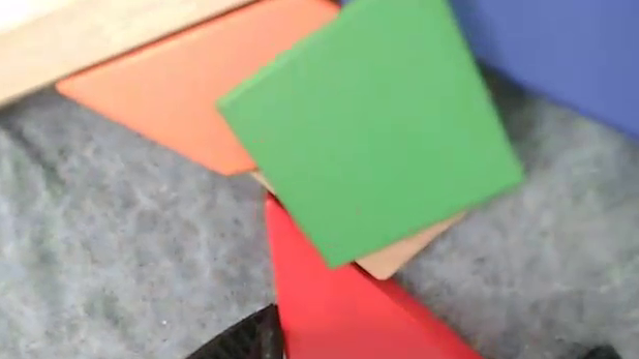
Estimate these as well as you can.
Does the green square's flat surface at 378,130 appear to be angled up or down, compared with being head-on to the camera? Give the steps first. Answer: Normal (right, down, forward): (-0.16, 0.36, -0.92)
Result: down
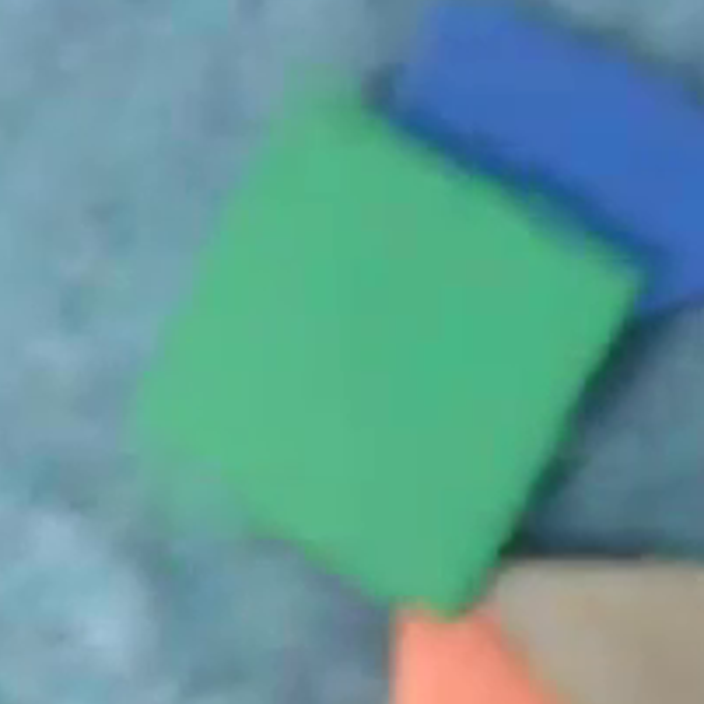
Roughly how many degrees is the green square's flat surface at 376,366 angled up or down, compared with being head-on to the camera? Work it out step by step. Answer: Normal (right, down, forward): (-0.03, -0.05, -1.00)
Result: up by 2 degrees
